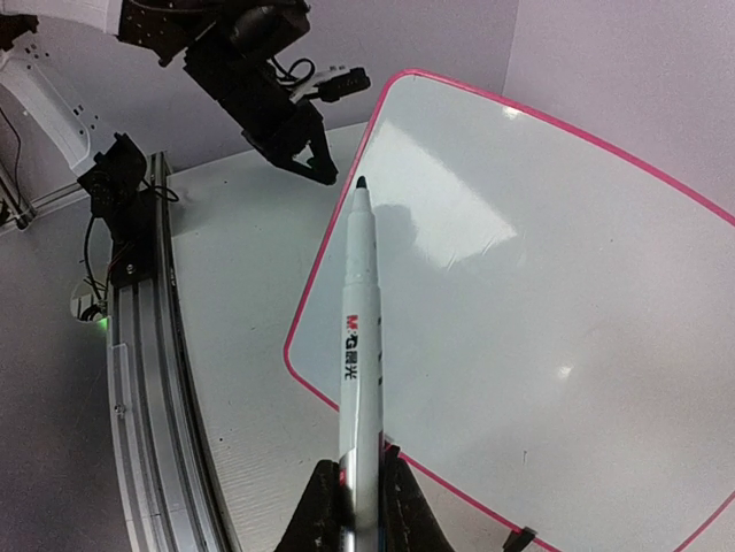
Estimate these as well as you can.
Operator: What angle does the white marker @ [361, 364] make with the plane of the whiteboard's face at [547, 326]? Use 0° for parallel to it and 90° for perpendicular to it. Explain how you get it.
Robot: Ends: lower [358, 551]; upper [363, 177]
Axis, upper to lower (right, down, forward): (-0.01, 0.92, -0.39)
Other normal: (-0.49, 0.13, -0.86)
Result: 27°
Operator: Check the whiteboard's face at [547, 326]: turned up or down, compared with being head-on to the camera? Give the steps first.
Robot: Normal (right, down, forward): (-0.49, 0.13, -0.86)
Result: down
